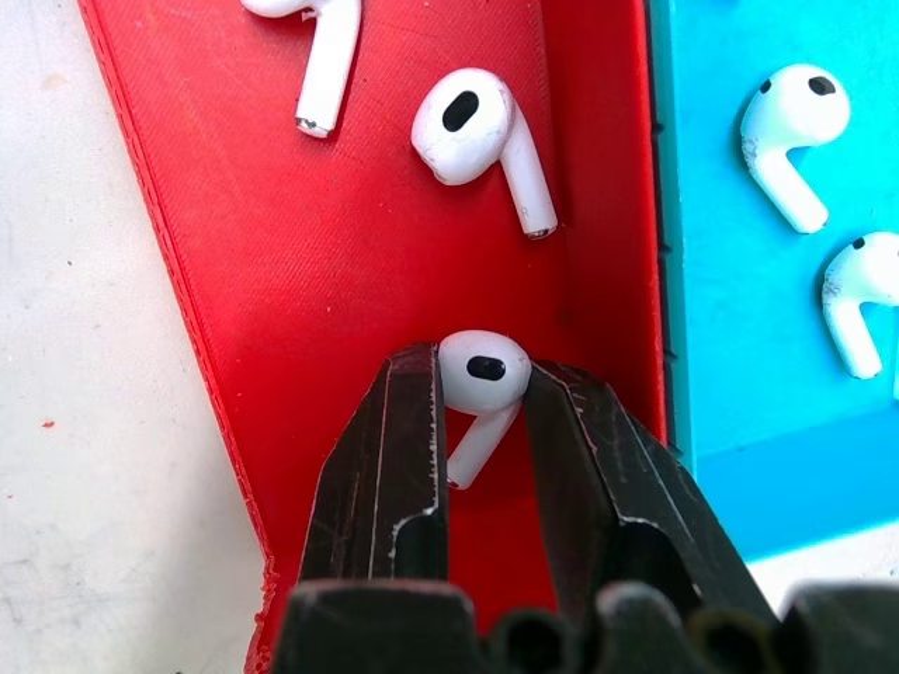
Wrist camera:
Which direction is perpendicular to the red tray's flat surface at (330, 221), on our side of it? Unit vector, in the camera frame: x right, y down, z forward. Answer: (0.16, 0.26, -0.95)
